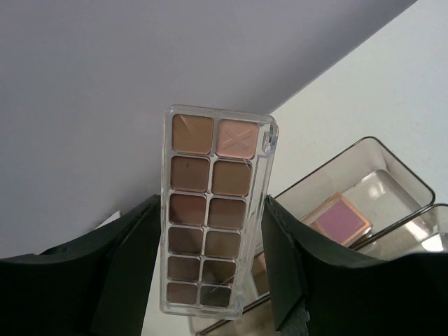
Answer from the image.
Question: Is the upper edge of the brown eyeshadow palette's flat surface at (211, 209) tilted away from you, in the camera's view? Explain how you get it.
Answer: Normal (right, down, forward): x=0.04, y=0.31, z=-0.95
Result: No

